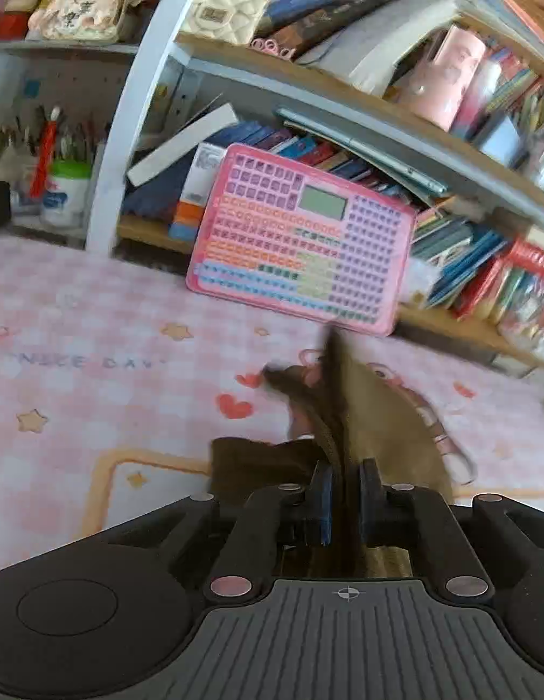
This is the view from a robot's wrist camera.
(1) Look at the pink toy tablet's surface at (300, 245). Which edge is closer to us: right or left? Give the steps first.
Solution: Normal (right, down, forward): x=0.23, y=0.11, z=-0.97
Result: Left.
